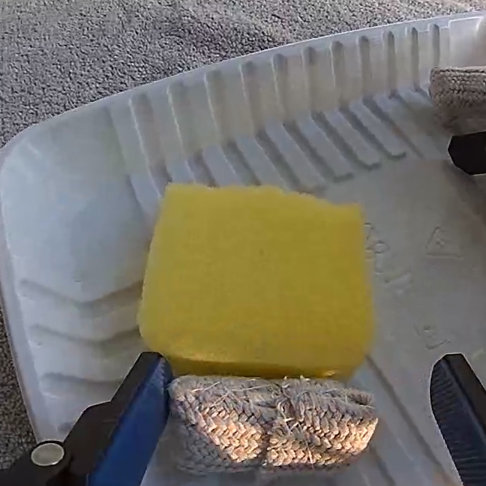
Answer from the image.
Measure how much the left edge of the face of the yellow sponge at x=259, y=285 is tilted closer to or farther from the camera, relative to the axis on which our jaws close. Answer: 5° closer to the camera.
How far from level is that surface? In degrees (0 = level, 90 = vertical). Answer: 1°.
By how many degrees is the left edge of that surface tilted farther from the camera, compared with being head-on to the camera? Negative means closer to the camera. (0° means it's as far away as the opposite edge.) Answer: -2
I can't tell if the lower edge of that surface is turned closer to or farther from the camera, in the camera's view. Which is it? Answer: Closer to the camera.
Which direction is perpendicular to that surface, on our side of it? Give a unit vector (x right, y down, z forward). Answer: [0.00, -0.53, -0.85]
